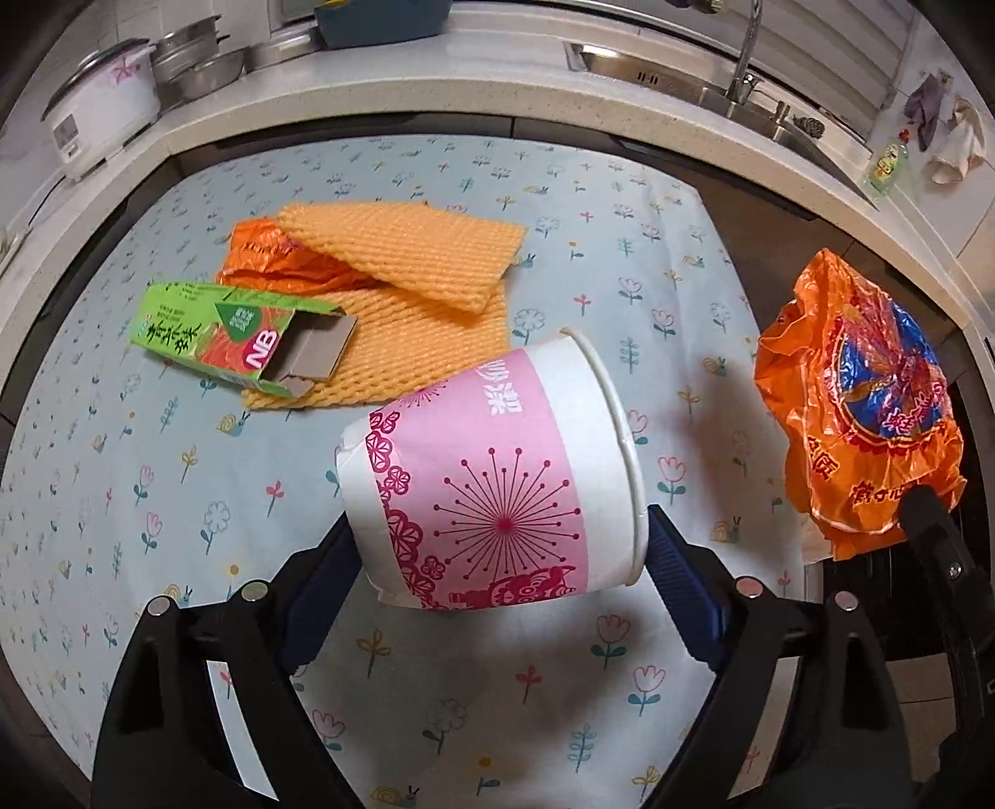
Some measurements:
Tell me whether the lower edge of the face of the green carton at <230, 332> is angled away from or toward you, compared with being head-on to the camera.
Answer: toward
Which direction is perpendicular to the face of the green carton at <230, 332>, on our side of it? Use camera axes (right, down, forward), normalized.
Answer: [-0.04, -0.46, -0.89]
